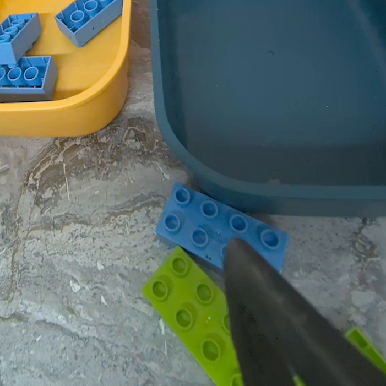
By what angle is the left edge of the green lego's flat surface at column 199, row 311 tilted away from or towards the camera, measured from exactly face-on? 3° away
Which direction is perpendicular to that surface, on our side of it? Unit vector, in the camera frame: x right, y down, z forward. x=-0.06, y=-0.33, z=-0.94
